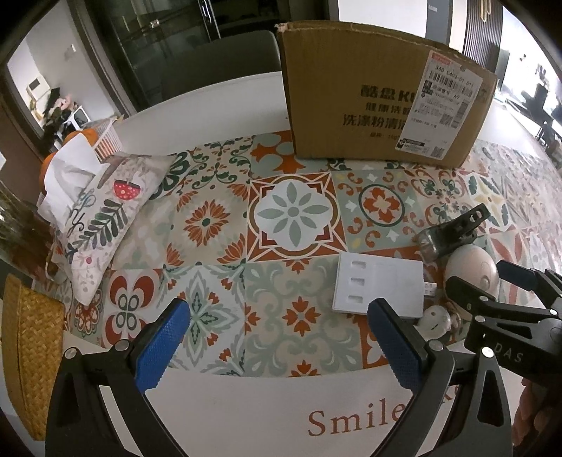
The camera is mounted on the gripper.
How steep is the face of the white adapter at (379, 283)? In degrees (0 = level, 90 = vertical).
1°.
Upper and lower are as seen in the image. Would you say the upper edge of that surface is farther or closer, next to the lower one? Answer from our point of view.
Farther.
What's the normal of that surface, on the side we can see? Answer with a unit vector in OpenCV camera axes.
(-0.14, -0.49, -0.86)
